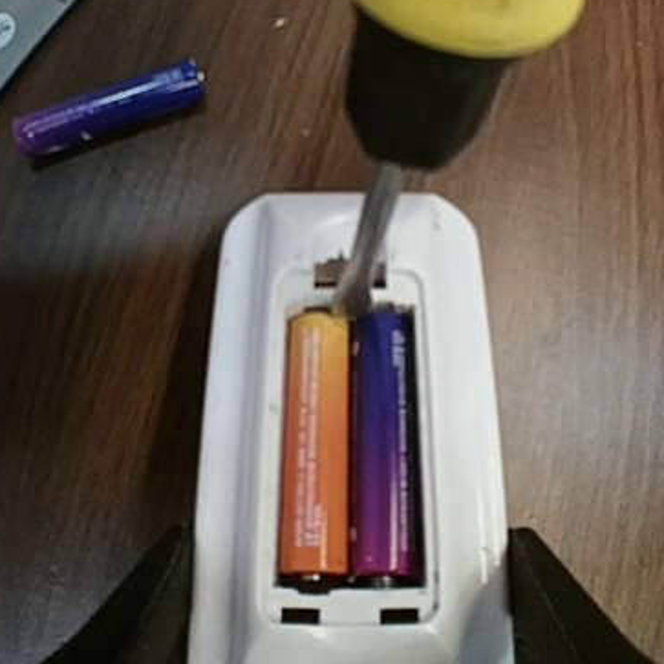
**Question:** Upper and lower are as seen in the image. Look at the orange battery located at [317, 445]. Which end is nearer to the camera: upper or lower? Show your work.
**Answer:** Ends: upper [321, 311]; lower [313, 579]
Axis, lower to upper (right, down, forward): (0.02, -0.90, 0.44)
Result: The lower end

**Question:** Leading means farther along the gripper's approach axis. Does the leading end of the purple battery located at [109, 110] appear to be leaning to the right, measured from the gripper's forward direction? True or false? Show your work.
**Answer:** Ends: right [203, 79]; left [16, 143]
Axis, left to right (right, down, forward): (0.92, -0.36, 0.17)
Fingers: (0.03, -0.54, 0.84)
Result: True

